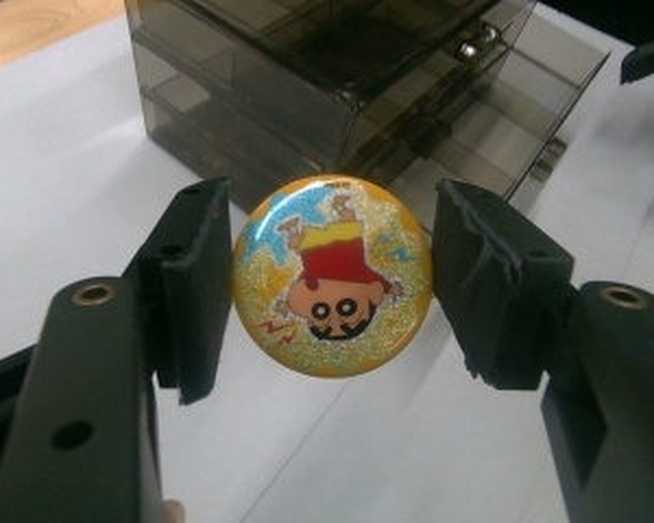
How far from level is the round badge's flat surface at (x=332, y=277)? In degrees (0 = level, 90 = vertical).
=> 32 degrees
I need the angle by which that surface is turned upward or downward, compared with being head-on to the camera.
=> 0 degrees
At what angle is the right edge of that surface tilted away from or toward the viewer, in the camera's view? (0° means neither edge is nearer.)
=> 4 degrees away
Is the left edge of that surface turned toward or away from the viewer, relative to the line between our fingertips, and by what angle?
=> 1 degree toward
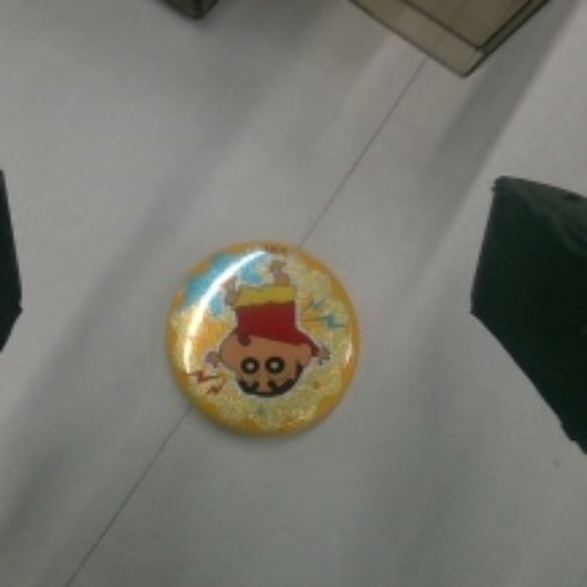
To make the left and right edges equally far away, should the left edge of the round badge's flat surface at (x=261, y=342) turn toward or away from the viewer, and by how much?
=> Turn it 7 degrees away from the viewer
